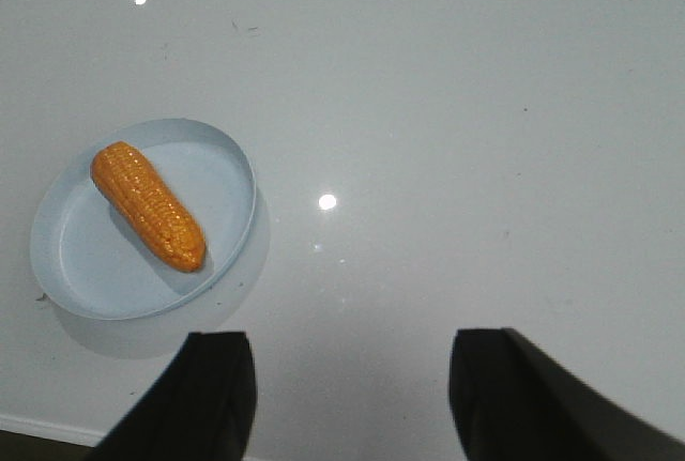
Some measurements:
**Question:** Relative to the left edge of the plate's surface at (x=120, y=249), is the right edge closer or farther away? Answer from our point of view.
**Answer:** Closer

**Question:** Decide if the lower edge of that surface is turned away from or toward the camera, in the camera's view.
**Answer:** Toward

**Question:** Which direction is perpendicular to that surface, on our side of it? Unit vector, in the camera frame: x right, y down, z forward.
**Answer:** x=-0.13, y=-0.47, z=-0.87

